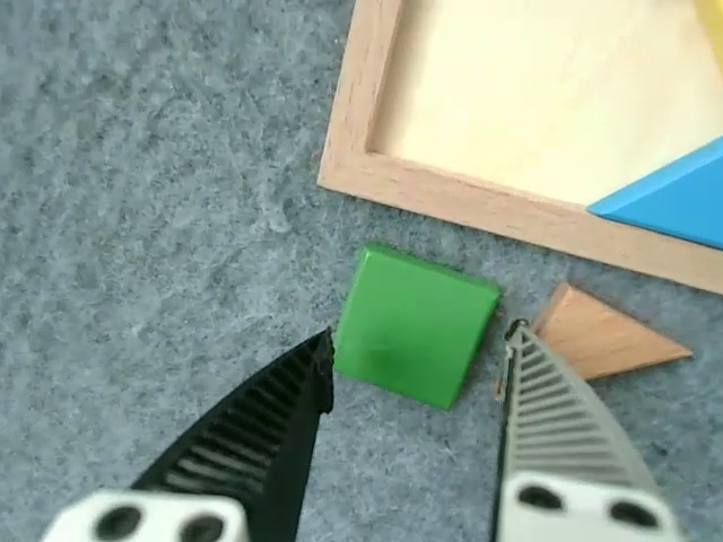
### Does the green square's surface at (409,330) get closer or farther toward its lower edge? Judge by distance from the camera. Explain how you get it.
Normal (right, down, forward): x=-0.13, y=0.27, z=-0.95
Result: farther

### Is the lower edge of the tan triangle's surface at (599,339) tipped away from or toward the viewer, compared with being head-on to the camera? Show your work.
Normal (right, down, forward): x=-0.10, y=0.24, z=-0.96
Result: away

